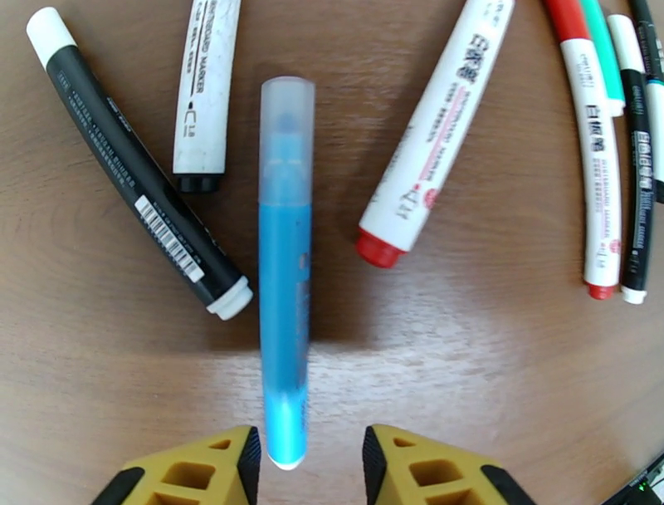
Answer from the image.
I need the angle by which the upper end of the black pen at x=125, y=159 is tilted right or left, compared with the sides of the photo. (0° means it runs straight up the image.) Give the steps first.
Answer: Ends: upper x=39, y=9; lower x=240, y=311
Result: Left by 34°.
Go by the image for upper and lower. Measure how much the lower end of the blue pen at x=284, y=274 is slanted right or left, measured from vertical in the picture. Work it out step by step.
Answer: Ends: lower x=288, y=470; upper x=288, y=76
Result: 0°.
